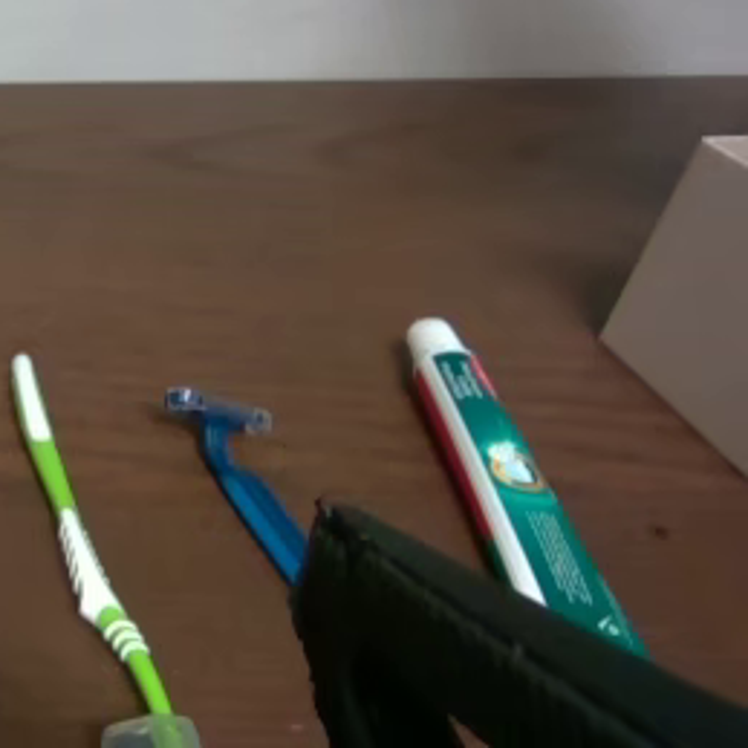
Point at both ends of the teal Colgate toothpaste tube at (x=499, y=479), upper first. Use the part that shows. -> (x=411, y=324) and (x=605, y=661)
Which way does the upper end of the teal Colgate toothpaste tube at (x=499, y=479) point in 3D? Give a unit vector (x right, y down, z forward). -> x=-0.28, y=-0.70, z=0.66
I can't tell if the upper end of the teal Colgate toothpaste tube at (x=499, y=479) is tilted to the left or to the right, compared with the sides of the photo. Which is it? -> Left
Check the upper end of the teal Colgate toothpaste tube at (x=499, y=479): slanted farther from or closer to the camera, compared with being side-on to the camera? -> Farther
